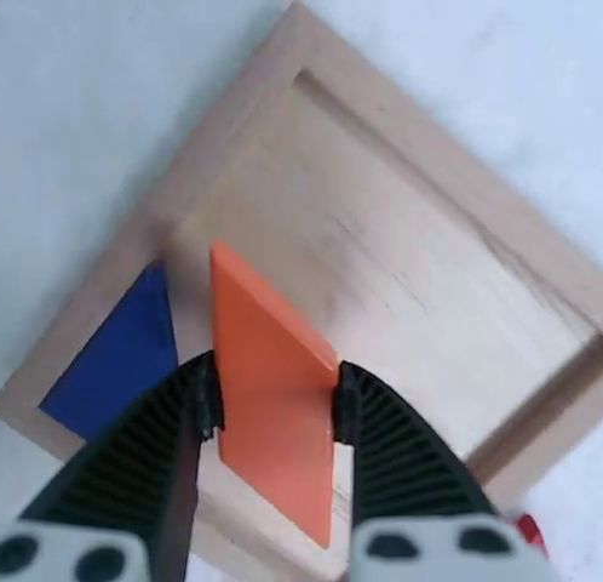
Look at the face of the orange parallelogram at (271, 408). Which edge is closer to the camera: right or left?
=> right
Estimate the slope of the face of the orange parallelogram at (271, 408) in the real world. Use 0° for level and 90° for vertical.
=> 13 deg
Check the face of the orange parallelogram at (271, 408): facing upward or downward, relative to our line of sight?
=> down
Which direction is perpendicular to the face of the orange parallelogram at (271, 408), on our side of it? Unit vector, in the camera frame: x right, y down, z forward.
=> [-0.13, 0.44, -0.89]
